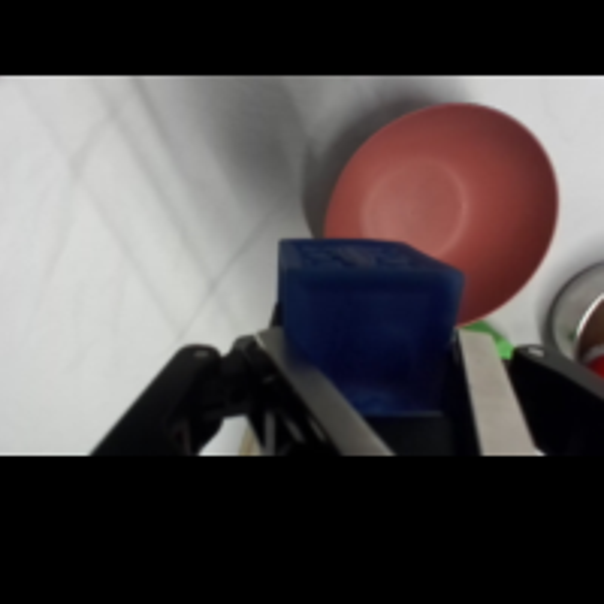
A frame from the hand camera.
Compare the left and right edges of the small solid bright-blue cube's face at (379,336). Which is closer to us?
left
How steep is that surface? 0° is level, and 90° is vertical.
3 degrees
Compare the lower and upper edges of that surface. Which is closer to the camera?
upper
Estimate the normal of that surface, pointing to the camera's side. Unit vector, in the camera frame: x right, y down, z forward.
(0.08, 0.33, -0.94)
